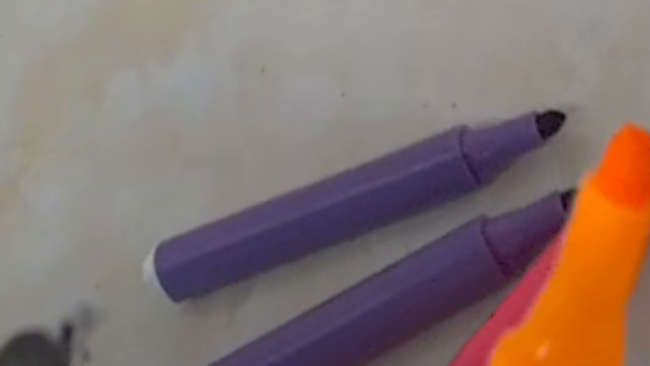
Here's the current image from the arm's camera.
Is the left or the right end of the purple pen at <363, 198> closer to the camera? Right
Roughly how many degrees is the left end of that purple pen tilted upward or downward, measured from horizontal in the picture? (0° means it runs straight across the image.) Down by 21°
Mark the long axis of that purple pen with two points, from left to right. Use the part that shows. <150, 280> and <566, 119>
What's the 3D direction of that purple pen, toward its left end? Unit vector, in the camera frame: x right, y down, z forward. (-0.86, 0.29, 0.43)
